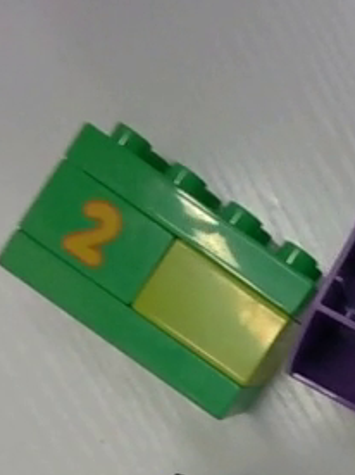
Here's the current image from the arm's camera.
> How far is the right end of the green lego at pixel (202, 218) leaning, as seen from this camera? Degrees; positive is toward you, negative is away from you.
20
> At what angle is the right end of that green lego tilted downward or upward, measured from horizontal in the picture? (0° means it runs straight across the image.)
35 degrees down
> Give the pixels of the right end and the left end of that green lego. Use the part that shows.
(311, 295) and (79, 132)
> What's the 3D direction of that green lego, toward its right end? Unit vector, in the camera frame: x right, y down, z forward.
(0.77, 0.53, -0.34)
